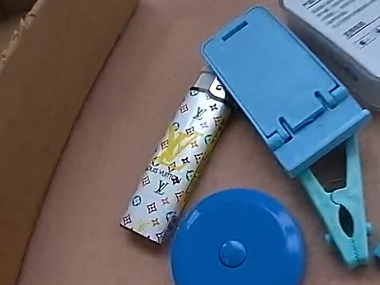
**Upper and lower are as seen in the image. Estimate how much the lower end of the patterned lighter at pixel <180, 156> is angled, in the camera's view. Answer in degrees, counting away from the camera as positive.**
-12

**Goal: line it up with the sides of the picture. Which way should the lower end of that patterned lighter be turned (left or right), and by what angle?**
Turn it 26° right

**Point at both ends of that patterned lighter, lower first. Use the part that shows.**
<143, 237> and <220, 76>

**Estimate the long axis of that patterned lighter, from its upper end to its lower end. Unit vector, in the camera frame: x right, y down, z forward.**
x=-0.42, y=0.87, z=-0.25

